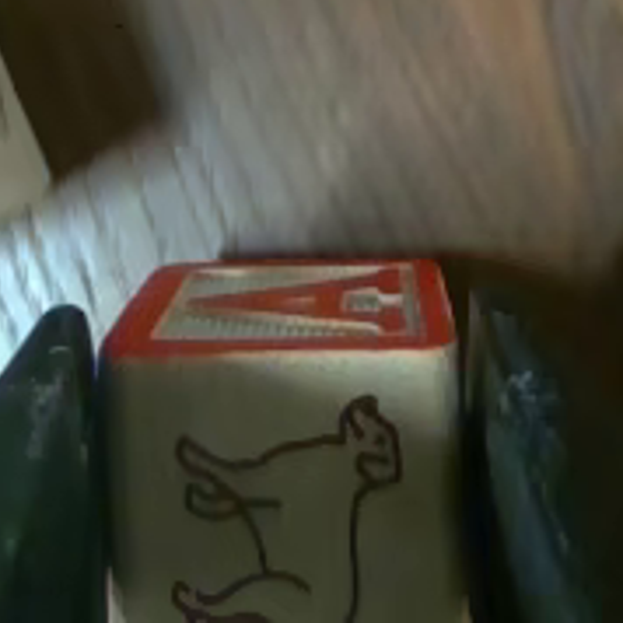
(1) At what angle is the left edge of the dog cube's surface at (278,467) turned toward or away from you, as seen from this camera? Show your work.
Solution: Normal (right, down, forward): (-0.02, 0.20, -0.98)
Result: 3° away
